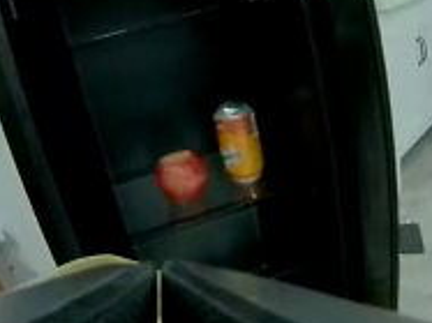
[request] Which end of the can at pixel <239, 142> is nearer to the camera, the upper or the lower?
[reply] the upper end
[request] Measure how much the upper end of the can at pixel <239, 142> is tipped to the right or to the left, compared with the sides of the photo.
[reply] to the left by 13°
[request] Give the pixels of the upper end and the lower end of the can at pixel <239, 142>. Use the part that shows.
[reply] <230, 101> and <248, 183>
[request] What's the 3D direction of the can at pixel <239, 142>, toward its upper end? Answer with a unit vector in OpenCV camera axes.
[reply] (-0.22, -0.92, -0.34)
